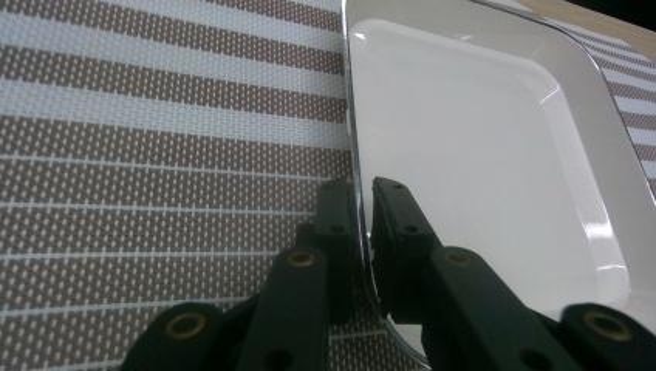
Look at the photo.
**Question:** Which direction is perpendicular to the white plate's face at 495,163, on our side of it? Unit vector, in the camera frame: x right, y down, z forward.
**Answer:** x=0.34, y=-0.33, z=-0.88

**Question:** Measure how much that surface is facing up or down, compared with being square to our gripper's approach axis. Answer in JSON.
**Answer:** {"direction": "up", "degrees": 39}

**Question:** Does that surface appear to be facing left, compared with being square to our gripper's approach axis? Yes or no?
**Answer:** no

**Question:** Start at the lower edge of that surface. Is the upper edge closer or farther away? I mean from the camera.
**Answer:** farther away

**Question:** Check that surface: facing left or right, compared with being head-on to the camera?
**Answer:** right

